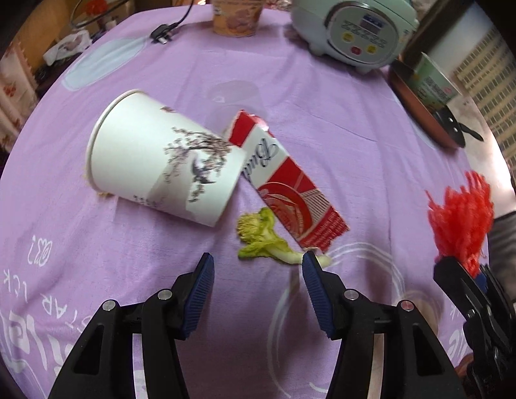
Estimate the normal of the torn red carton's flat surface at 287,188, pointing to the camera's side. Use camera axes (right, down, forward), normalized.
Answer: x=-0.55, y=0.31, z=-0.78
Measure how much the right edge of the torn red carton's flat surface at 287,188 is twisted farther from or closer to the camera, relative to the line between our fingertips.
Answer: closer to the camera by 33 degrees
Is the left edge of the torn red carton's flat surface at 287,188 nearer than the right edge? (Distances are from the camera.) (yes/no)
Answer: no
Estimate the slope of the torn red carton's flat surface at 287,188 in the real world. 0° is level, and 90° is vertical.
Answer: 59 degrees
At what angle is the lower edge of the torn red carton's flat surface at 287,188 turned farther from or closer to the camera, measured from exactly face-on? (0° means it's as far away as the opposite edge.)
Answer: farther from the camera by 17 degrees
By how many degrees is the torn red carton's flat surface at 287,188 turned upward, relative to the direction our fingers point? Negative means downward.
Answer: -8
